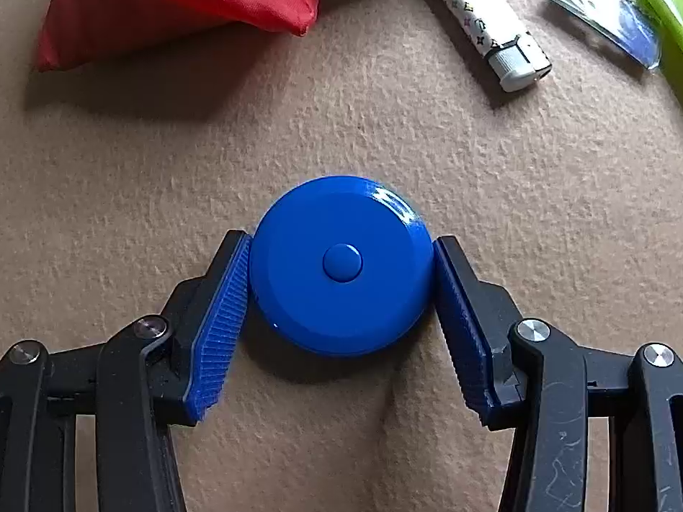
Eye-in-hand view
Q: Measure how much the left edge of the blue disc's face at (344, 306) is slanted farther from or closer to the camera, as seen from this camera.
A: closer by 2°
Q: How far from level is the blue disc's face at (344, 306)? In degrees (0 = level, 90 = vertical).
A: 2°
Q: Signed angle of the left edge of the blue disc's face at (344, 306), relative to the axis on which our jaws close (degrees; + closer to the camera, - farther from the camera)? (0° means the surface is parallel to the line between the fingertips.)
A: 1
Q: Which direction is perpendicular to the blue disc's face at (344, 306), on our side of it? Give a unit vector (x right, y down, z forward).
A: (0.03, -0.11, -0.99)
